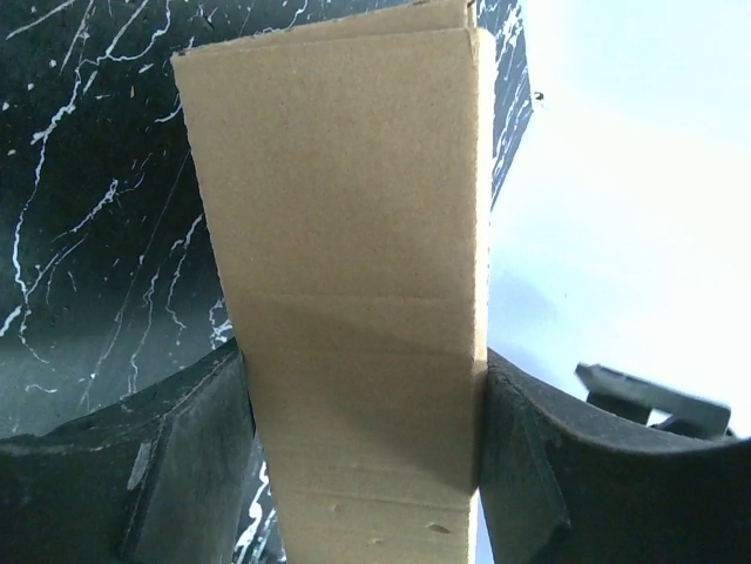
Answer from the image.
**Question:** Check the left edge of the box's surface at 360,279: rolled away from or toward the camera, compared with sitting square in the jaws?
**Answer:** Away.

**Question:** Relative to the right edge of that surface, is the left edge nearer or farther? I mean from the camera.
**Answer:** Farther.

